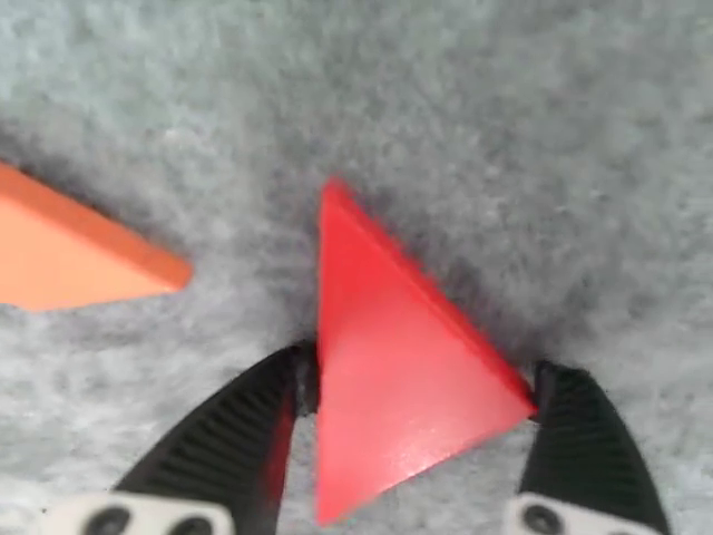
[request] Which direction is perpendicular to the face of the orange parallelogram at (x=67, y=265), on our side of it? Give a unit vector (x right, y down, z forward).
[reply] x=-0.11, y=0.58, z=-0.81
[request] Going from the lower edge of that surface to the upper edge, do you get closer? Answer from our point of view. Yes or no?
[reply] yes
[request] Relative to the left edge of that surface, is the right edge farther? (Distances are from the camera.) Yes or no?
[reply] no
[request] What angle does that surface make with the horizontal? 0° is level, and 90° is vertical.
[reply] 8 degrees
